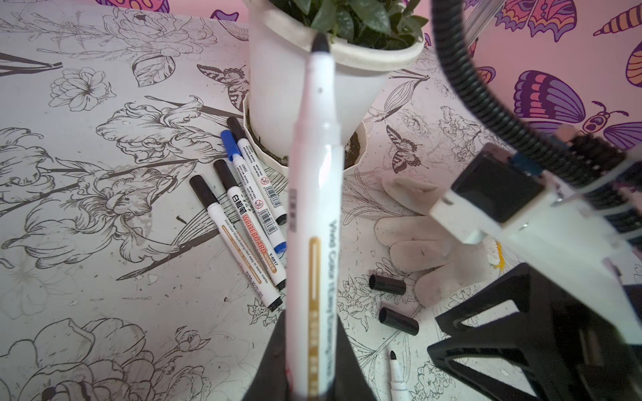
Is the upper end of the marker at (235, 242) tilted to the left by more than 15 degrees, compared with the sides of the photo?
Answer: yes
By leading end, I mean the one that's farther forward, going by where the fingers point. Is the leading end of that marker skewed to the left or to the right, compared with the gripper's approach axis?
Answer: to the left
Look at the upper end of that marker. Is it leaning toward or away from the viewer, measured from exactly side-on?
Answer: away from the viewer
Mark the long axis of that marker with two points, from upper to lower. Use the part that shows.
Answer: (193, 176) and (276, 308)
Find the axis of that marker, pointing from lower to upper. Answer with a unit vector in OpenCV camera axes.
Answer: (-0.63, -0.75, 0.21)
